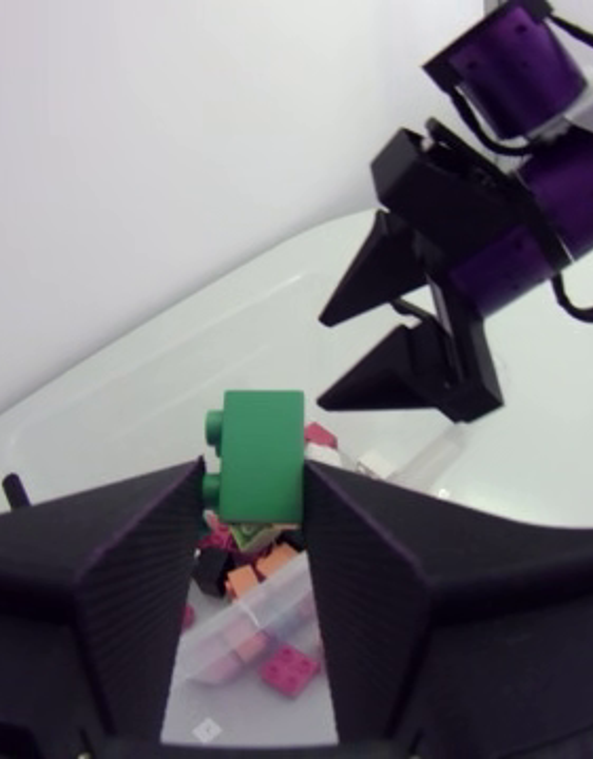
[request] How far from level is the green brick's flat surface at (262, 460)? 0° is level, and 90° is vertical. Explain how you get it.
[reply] Normal (right, down, forward): (0.11, -0.24, -0.97)
Up: (-0.08, -0.72, -0.69)
Result: 34 deg.
